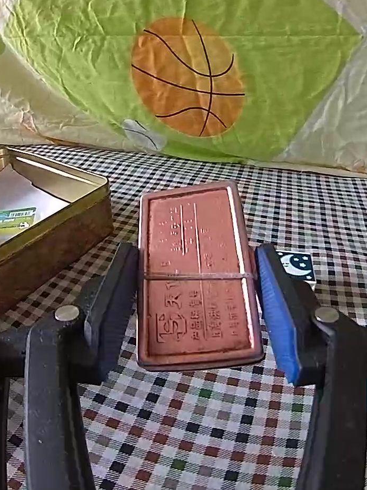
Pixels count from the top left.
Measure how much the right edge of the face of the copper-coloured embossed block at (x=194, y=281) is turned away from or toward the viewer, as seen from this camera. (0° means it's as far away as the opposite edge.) Toward the viewer by 7 degrees.
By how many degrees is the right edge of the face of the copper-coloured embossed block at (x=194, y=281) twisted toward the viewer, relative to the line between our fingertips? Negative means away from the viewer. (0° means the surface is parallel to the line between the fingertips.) 7
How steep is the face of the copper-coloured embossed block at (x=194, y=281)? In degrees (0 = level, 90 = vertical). 28 degrees.
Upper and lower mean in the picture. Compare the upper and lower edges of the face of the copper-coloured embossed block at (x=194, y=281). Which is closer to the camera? The lower edge.
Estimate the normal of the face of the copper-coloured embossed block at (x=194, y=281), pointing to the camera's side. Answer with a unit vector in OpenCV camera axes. [-0.15, -0.46, -0.87]
